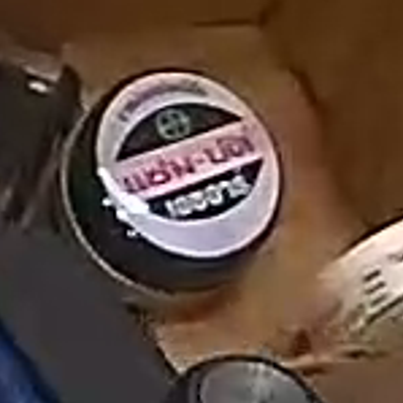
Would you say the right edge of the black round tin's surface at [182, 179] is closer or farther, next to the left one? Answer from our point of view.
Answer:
Farther
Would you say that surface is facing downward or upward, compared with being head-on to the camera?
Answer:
Upward
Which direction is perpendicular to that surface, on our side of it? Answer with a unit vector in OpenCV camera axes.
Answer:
x=0.38, y=-0.54, z=-0.75
